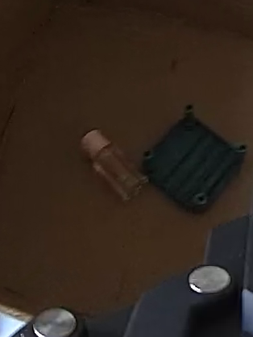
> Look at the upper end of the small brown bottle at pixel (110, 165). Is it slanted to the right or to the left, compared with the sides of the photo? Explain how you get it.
Ends: upper (85, 134); lower (137, 195)
Result: To the left.
